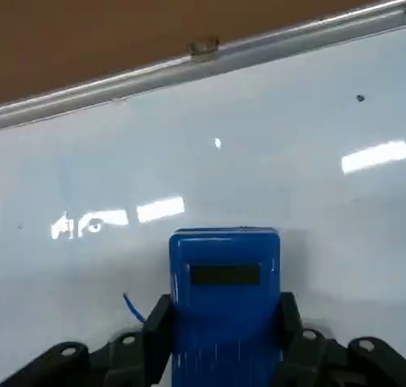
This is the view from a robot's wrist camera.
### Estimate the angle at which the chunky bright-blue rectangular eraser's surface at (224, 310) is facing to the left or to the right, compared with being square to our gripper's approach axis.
to the right by 2°

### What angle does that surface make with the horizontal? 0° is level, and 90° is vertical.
13°

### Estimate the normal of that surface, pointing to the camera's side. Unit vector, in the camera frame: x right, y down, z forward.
x=-0.11, y=0.00, z=-0.99

